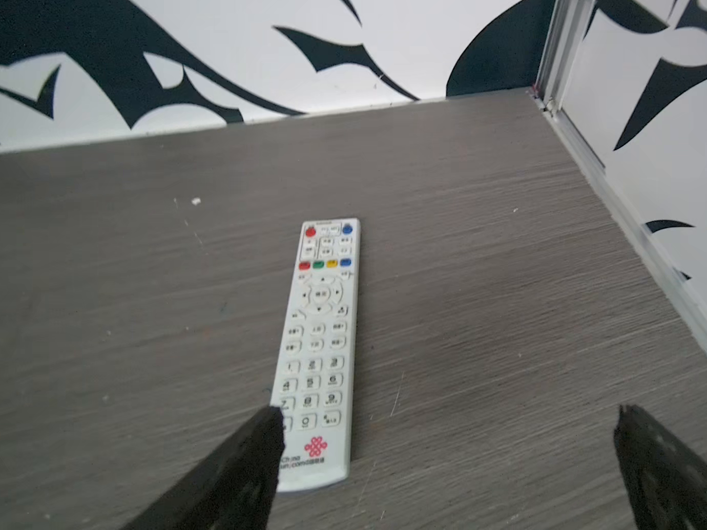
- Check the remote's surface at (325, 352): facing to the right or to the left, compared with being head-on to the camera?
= to the left
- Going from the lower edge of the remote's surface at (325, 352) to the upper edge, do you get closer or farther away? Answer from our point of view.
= farther away
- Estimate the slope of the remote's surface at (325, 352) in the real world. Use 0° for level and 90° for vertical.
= 2°
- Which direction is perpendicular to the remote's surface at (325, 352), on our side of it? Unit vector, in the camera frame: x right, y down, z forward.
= (-0.19, -0.56, -0.81)
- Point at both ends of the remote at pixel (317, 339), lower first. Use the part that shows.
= (306, 489) and (327, 216)
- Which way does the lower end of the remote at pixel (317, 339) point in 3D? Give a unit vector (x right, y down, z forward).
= (0.00, 0.82, -0.58)
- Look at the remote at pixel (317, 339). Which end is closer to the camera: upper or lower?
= the lower end
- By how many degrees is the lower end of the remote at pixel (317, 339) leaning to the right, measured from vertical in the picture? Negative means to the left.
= -4
